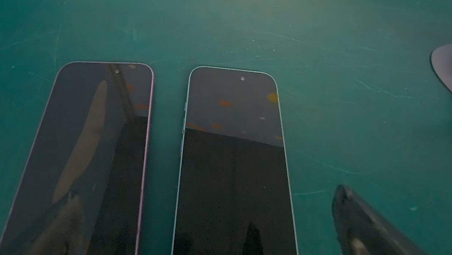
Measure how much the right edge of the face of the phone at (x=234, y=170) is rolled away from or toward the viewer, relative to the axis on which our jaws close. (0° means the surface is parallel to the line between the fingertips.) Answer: Away from the viewer by 7 degrees
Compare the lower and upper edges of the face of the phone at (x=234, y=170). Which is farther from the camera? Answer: The upper edge
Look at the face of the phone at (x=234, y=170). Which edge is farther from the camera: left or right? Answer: The right edge
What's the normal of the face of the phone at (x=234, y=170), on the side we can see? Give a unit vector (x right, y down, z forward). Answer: (0.19, -0.37, -0.91)
